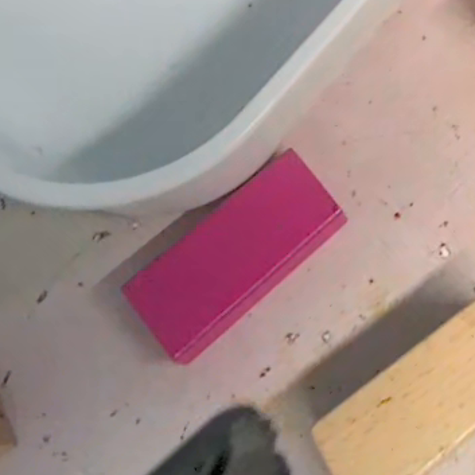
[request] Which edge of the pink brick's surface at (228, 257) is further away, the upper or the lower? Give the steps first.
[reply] Normal (right, down, forward): x=-0.22, y=-0.20, z=-0.96
Result: the upper edge
